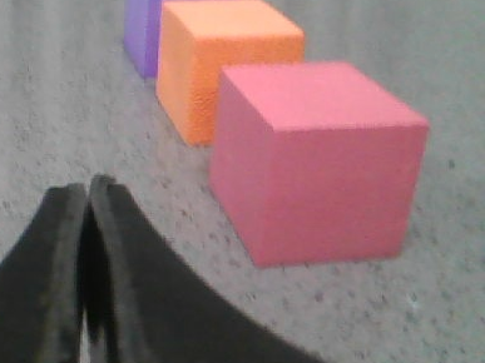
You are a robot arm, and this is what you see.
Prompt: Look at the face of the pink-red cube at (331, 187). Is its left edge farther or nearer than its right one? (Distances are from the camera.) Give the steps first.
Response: Normal (right, down, forward): [0.33, 0.51, -0.79]
Result: nearer

